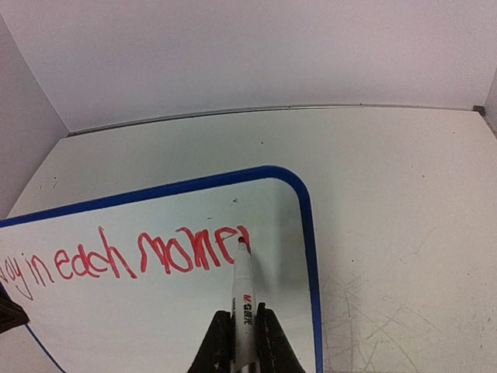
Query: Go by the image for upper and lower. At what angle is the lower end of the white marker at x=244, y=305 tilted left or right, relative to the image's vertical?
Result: 1 deg right
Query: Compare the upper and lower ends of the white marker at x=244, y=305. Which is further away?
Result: upper
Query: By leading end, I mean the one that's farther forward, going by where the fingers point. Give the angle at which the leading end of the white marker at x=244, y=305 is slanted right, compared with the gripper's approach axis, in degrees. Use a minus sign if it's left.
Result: 0
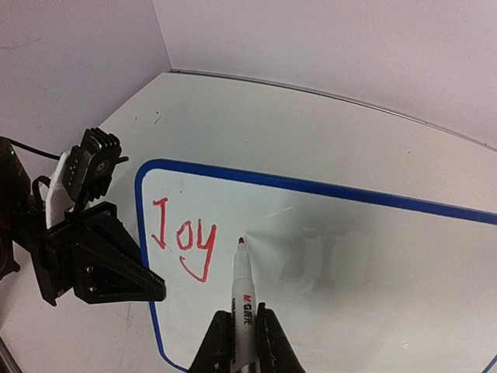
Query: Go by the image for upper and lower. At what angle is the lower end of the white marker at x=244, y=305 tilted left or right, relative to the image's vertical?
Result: 2 deg right
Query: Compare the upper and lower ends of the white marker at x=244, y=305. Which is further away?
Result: upper
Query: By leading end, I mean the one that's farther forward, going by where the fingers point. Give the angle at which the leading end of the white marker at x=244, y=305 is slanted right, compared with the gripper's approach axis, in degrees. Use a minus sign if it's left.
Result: -1
